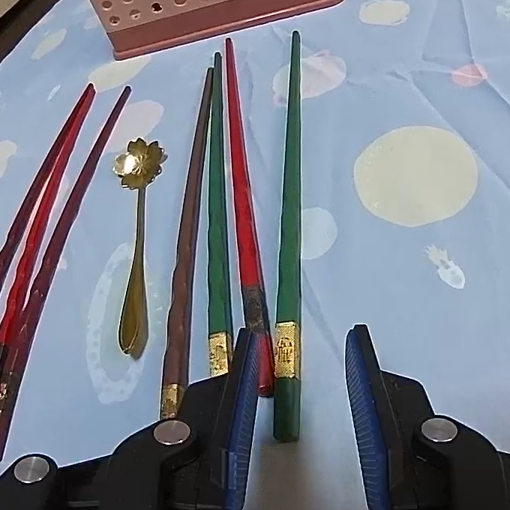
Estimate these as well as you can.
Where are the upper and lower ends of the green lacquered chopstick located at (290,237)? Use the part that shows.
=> (296,31) and (286,443)
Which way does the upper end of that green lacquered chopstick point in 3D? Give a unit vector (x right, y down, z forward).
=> [0.07, -0.81, 0.58]
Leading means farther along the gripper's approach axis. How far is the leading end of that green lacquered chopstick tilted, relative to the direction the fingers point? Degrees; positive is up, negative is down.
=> 36
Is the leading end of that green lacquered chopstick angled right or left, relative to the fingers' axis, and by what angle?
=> right by 1 deg
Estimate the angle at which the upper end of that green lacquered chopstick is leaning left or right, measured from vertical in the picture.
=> right by 1 deg
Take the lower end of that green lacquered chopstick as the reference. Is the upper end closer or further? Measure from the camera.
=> further
